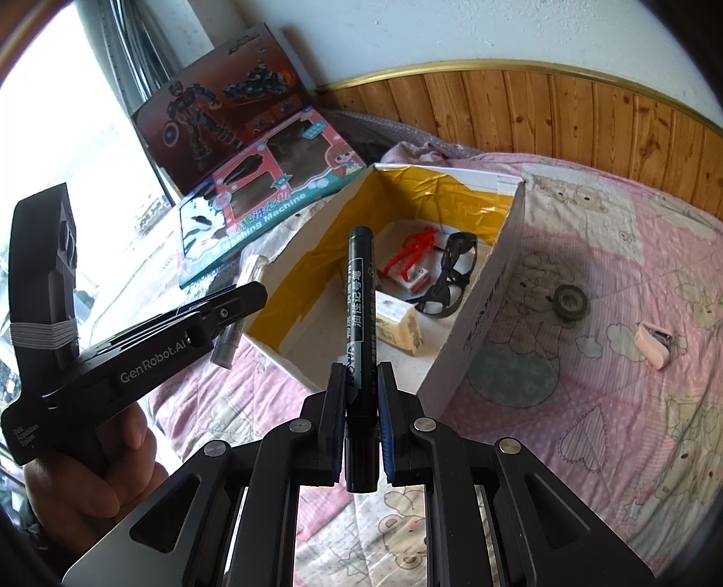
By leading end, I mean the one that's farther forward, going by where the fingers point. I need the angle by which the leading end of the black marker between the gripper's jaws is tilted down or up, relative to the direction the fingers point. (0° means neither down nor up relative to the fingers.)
Up by 46°
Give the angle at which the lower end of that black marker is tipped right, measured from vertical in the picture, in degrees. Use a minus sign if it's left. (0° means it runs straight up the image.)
0
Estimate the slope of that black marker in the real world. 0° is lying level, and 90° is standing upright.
10°
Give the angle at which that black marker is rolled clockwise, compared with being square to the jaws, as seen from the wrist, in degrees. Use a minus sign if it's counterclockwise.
0
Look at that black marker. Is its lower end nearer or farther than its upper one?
Nearer
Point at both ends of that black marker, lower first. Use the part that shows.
(361, 493) and (361, 225)
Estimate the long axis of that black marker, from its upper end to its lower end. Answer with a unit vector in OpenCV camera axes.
[0.00, 0.86, -0.50]
